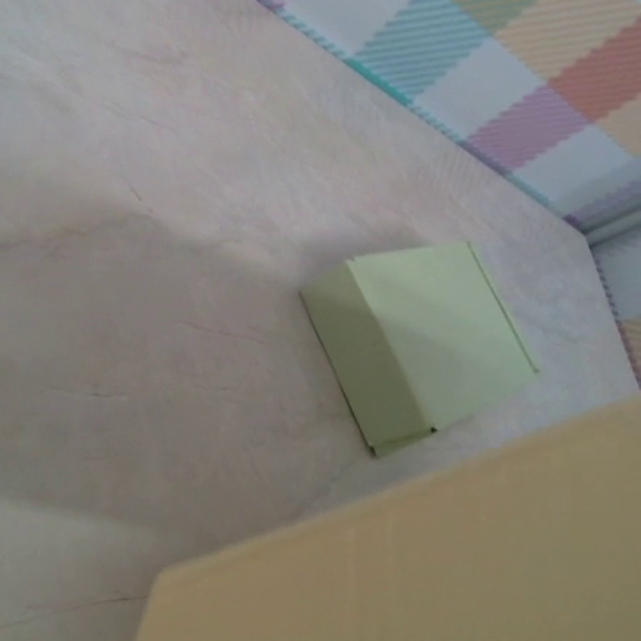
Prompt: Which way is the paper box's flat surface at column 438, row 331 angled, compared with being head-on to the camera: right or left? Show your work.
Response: Normal (right, down, forward): x=0.70, y=-0.38, z=-0.60
Result: Right

